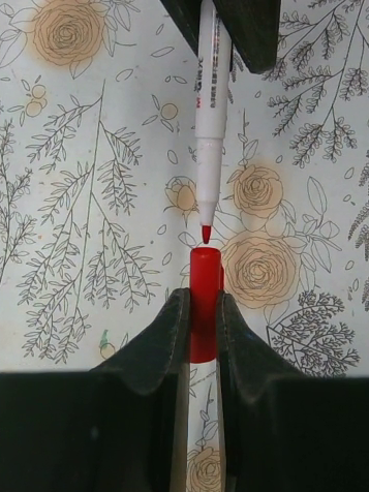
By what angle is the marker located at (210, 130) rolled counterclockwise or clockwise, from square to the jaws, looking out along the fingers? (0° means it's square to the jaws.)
clockwise by 3 degrees
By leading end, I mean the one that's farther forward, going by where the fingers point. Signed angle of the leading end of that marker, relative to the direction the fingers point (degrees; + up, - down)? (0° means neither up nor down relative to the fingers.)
56
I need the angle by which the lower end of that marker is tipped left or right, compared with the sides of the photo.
left by 3 degrees
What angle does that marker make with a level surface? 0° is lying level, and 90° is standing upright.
21 degrees
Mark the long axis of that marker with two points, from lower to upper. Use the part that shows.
(205, 243) and (217, 0)
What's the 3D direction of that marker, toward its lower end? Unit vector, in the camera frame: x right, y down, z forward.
x=-0.03, y=0.96, z=0.27
